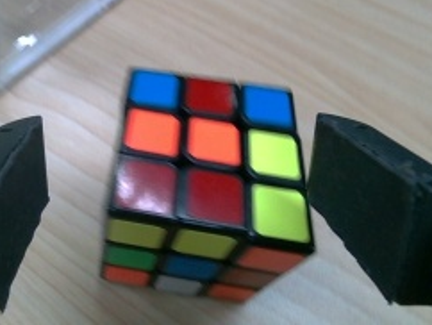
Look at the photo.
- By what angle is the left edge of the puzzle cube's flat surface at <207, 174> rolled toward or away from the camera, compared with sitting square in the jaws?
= 5 degrees toward
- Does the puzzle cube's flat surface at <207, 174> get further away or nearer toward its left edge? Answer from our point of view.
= nearer
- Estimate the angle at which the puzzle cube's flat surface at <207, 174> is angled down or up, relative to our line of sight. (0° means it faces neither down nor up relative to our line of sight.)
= 31 degrees up
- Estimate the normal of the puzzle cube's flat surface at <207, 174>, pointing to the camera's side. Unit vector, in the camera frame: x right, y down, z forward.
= x=0.24, y=-0.53, z=-0.82
